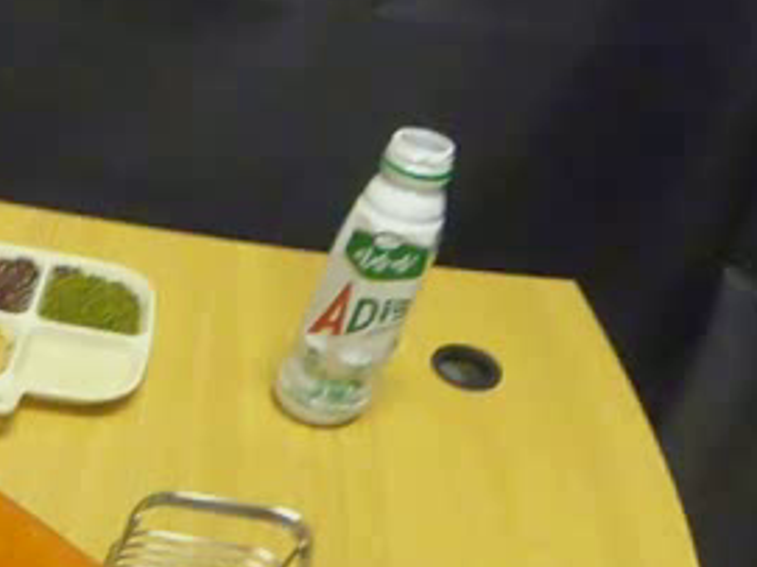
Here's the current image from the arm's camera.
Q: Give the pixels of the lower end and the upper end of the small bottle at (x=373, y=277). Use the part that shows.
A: (x=308, y=425) and (x=424, y=126)
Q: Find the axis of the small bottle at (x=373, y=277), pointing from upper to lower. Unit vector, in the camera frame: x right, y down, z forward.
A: (-0.29, 0.88, 0.38)
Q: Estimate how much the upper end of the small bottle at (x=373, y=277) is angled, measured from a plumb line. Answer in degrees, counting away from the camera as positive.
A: 6
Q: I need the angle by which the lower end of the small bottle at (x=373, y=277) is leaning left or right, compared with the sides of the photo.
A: 21° left
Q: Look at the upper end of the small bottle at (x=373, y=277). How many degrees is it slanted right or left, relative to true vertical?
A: 0°
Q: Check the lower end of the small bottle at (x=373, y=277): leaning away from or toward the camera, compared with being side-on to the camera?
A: away from the camera
